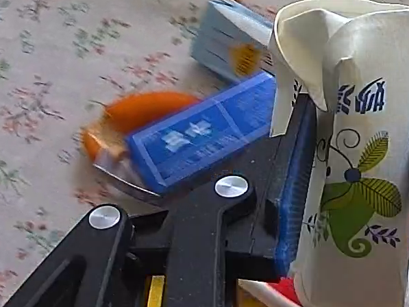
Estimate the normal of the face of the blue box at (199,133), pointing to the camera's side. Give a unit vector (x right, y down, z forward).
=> (0.03, -0.36, -0.93)
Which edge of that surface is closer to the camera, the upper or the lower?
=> the lower edge
